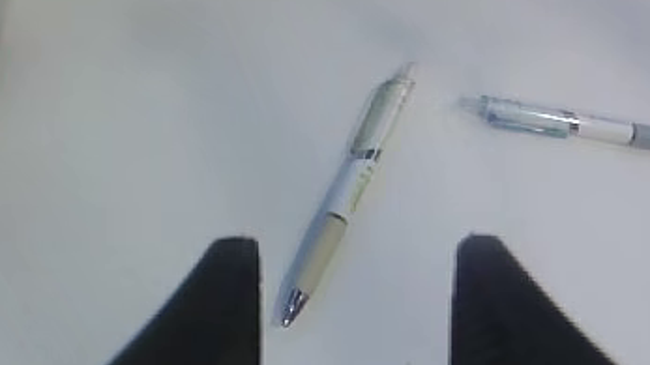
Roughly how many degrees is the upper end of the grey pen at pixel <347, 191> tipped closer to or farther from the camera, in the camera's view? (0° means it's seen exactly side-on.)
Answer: 21 degrees farther
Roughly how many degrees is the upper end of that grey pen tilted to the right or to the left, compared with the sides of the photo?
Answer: 25 degrees right
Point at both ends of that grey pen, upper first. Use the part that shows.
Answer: <408, 62> and <283, 326>
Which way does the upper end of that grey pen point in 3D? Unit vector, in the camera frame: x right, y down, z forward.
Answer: [0.41, -0.84, 0.34]
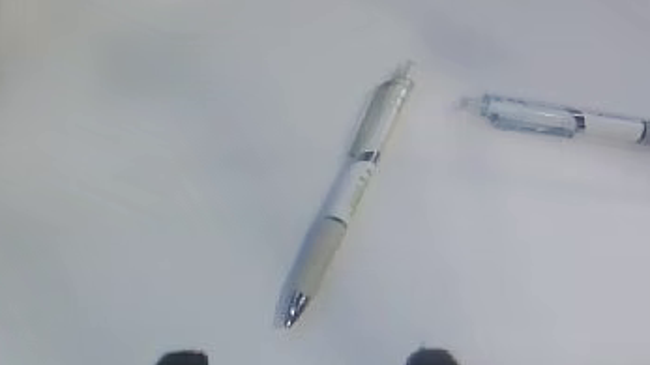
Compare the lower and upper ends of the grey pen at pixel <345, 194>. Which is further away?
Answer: upper
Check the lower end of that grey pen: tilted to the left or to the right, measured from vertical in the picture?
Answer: left
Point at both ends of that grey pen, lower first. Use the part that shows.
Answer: <284, 326> and <406, 63>
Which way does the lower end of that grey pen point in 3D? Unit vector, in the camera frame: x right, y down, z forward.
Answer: [-0.40, 0.84, -0.36]
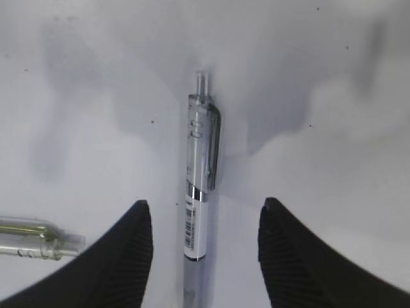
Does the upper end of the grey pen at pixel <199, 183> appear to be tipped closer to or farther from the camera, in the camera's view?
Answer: closer
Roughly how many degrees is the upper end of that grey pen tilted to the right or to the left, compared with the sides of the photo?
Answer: 3 degrees right
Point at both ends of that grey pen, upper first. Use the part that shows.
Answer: <205, 72> and <191, 307>
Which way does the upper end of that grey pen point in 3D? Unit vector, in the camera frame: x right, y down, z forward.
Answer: [0.06, -0.96, -0.28]
